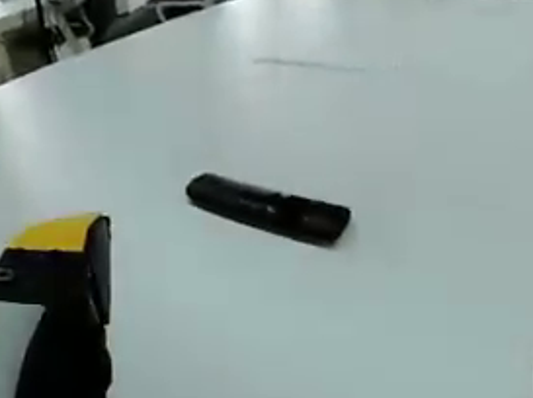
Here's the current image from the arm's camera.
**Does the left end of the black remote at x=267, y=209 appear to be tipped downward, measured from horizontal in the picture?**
no

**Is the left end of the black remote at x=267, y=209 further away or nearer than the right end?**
further away

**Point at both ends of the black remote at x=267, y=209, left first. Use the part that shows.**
x=188, y=184 and x=348, y=229

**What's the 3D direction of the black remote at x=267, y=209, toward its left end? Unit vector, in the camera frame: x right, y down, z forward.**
[-0.84, -0.23, 0.49]

